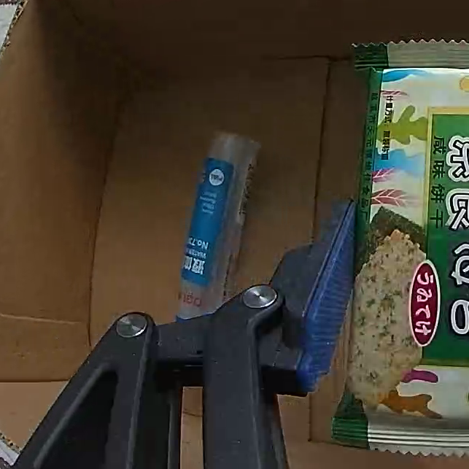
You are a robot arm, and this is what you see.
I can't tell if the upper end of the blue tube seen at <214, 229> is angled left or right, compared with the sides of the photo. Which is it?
Right.
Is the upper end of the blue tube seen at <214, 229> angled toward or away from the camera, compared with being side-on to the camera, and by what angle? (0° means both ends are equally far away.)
Away by 3 degrees.
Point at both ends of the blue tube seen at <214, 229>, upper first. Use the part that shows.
<238, 135> and <197, 324>
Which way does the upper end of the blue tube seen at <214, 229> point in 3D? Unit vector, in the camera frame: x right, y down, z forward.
[0.24, -0.97, 0.05]
